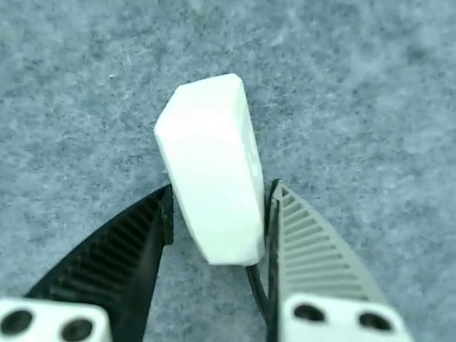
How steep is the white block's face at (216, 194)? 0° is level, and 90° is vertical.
10°

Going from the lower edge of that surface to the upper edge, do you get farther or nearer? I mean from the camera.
Nearer

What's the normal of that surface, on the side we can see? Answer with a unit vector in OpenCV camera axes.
(-0.04, 0.50, -0.86)

